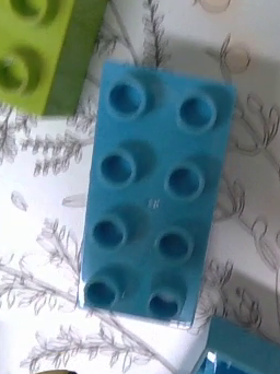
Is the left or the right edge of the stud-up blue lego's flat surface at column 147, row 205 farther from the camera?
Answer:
left
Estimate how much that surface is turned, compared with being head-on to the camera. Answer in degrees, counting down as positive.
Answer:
12
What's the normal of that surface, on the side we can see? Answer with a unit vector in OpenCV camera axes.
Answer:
(-0.22, 0.16, -0.96)
